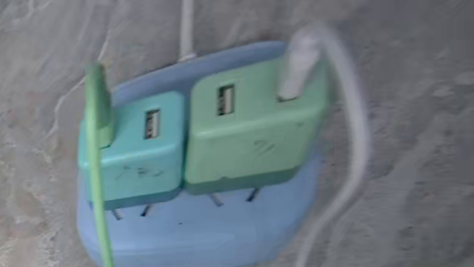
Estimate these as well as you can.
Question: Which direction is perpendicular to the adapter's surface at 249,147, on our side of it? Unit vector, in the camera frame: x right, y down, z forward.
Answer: [0.10, 0.82, -0.57]

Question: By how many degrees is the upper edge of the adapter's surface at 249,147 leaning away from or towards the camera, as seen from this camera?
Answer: 57° towards

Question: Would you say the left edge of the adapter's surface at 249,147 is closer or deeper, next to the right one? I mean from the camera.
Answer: closer

